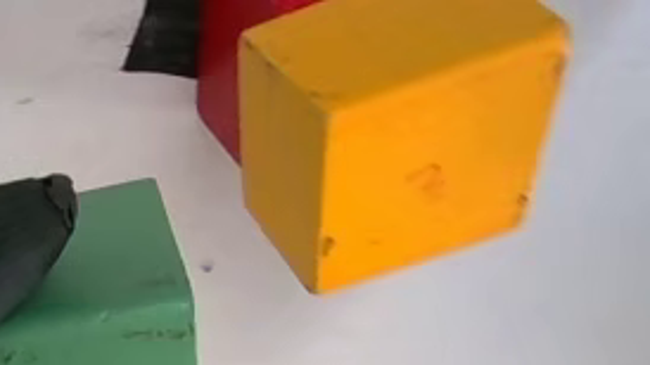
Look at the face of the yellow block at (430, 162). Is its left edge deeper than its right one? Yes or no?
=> no
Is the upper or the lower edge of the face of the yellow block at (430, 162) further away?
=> lower
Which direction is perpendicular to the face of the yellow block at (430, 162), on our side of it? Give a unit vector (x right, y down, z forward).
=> x=0.43, y=0.47, z=-0.77
